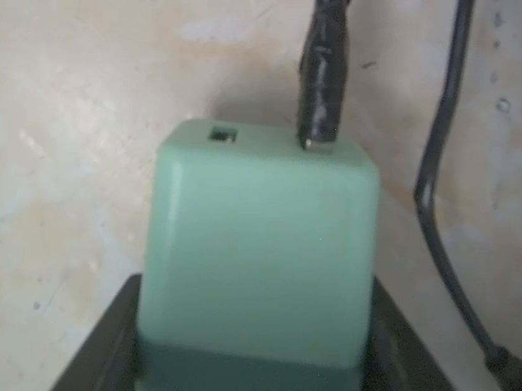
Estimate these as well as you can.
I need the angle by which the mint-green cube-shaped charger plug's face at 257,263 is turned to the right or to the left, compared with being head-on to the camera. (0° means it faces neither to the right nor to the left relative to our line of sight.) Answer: Left by 1 deg.
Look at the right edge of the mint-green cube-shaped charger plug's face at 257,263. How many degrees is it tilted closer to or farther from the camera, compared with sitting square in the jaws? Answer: Closer by 1 deg.
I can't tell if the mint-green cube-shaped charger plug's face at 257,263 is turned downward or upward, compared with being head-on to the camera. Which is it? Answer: Down.
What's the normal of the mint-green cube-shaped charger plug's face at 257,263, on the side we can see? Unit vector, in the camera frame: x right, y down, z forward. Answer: (0.00, 0.30, -0.95)
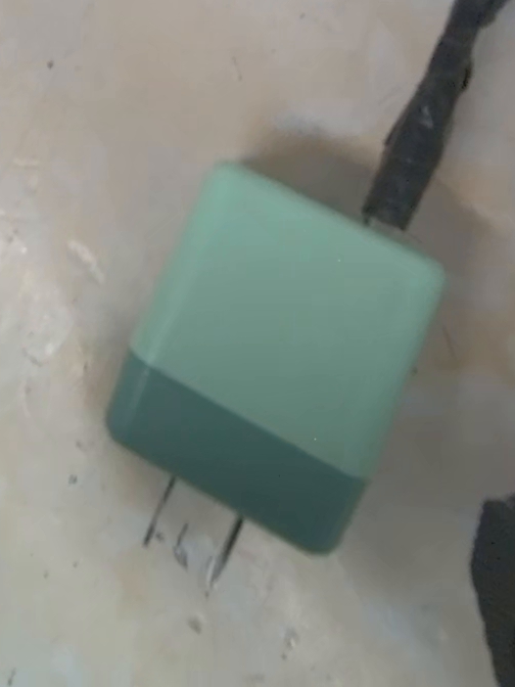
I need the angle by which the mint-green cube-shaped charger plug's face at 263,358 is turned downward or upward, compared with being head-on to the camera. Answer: Down by 15 deg.
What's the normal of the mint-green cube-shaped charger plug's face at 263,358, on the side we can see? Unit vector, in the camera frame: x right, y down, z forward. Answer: (-0.08, 0.24, -0.97)
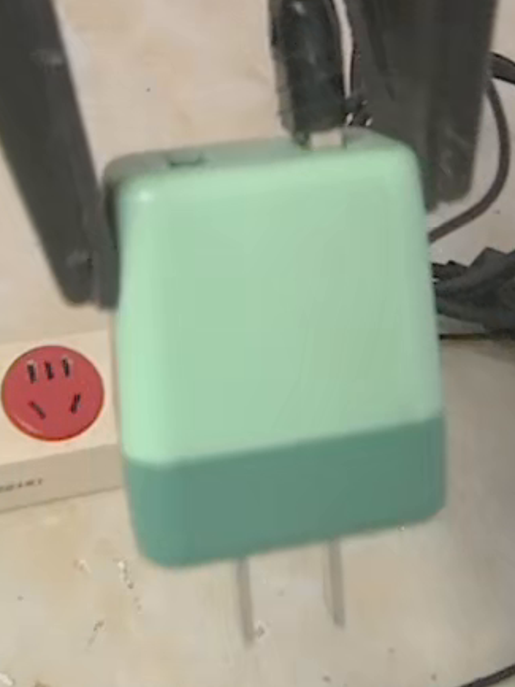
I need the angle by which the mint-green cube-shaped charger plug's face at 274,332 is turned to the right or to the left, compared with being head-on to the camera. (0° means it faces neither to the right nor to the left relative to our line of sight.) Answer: Right by 11 deg.
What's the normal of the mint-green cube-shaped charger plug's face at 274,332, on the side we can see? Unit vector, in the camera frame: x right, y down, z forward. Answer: (0.17, 0.23, -0.96)
